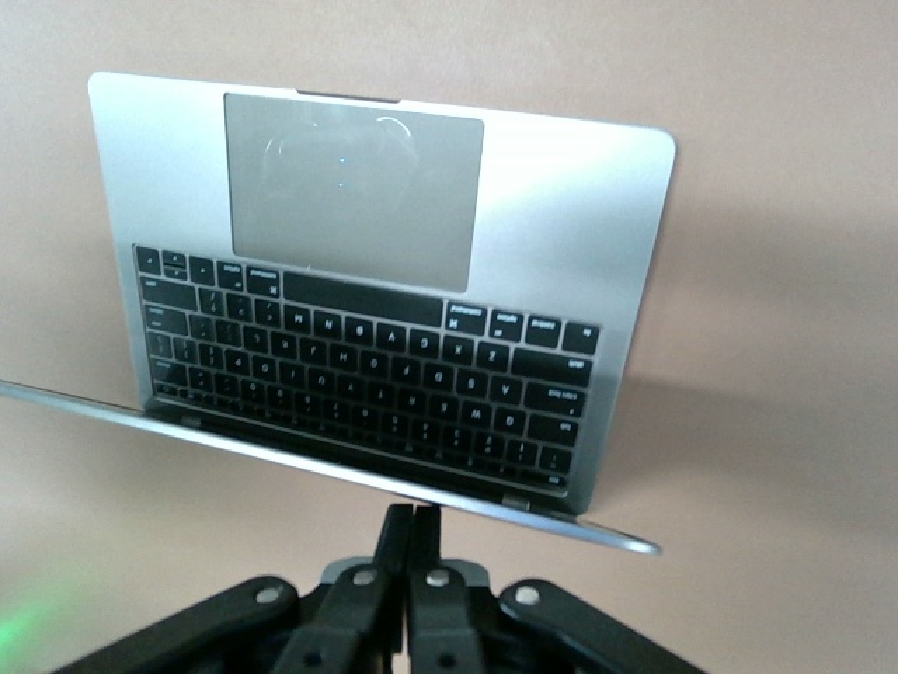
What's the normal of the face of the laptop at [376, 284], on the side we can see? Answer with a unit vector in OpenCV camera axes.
(-0.25, 0.36, -0.90)
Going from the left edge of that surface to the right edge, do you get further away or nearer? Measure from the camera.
nearer
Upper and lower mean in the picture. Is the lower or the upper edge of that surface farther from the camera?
lower
